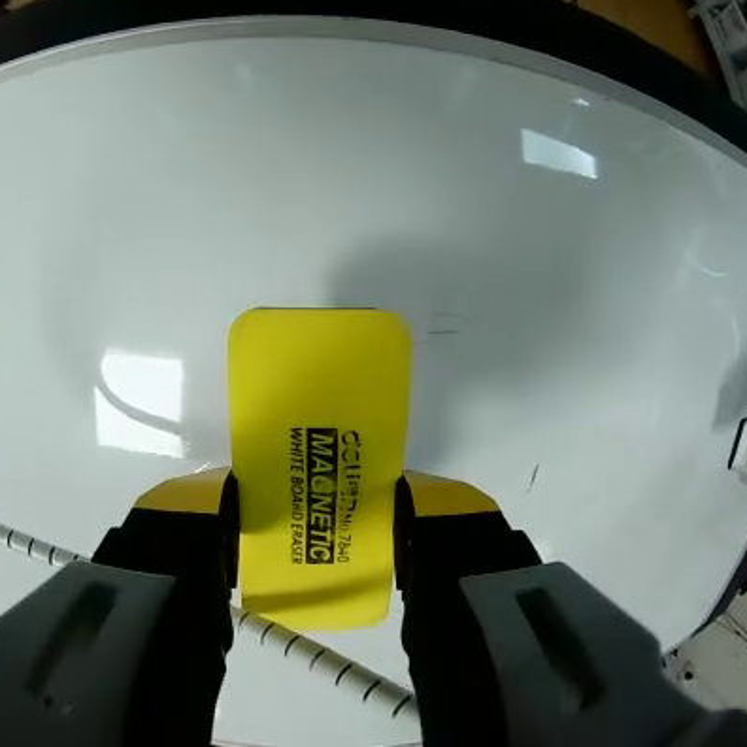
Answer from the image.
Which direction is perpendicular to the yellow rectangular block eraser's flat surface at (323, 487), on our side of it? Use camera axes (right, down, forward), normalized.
(0.10, 0.06, -0.99)
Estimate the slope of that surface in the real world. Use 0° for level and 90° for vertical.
8°
